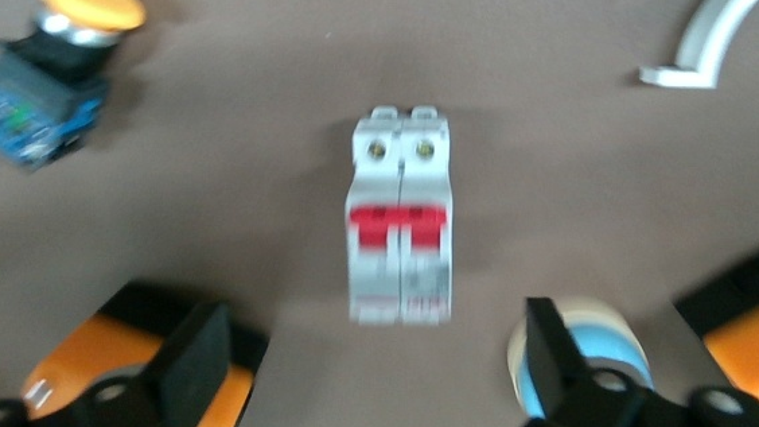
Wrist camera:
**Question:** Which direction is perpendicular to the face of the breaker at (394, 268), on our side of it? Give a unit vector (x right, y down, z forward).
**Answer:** [-0.05, 0.53, -0.84]

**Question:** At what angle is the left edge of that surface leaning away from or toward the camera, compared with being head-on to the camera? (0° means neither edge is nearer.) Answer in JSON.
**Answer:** {"direction": "away", "degrees": 2}

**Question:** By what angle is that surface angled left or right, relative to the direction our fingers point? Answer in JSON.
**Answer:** {"direction": "left", "degrees": 1}

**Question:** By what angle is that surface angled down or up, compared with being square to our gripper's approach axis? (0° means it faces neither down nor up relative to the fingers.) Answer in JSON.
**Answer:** {"direction": "down", "degrees": 16}

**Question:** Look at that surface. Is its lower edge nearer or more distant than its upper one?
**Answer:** More distant.

